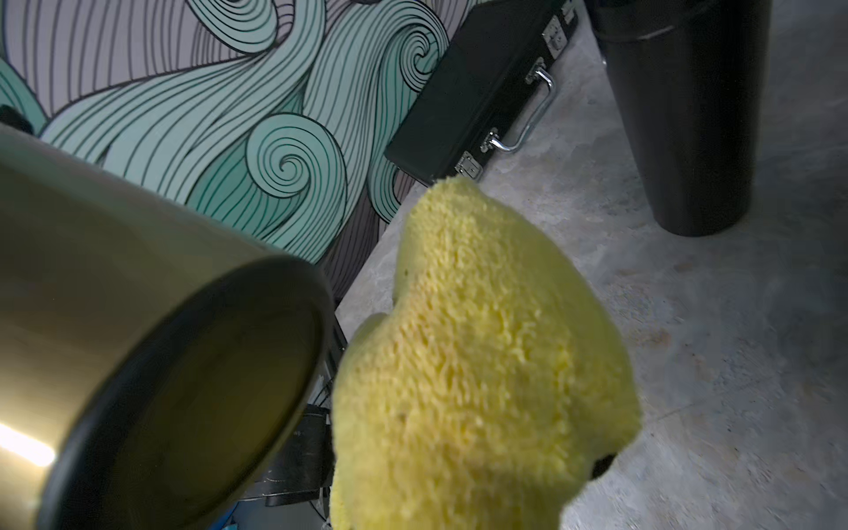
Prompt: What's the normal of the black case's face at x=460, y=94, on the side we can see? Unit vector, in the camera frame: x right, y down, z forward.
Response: x=-0.66, y=-0.37, z=-0.65

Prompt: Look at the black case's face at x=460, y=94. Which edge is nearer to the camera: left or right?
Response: right

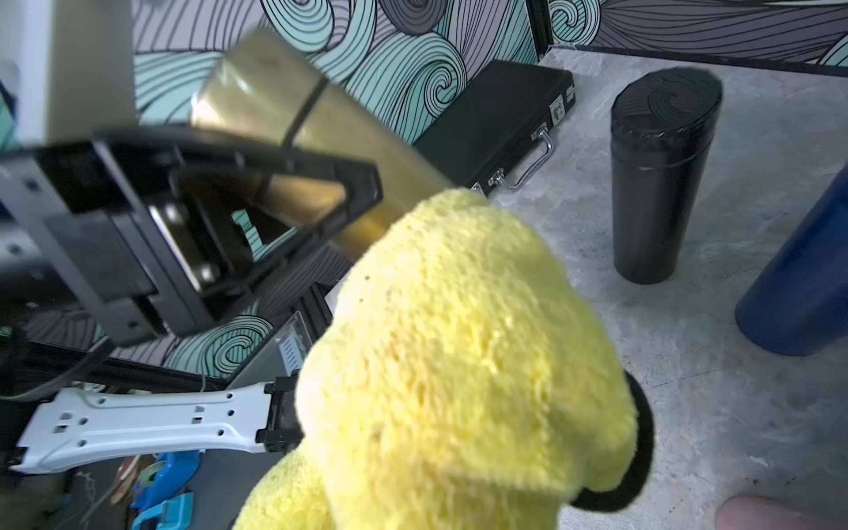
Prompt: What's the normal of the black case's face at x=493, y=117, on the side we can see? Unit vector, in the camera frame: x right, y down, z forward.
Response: x=-0.48, y=-0.47, z=-0.74

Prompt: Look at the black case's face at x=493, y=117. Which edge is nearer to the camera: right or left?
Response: right

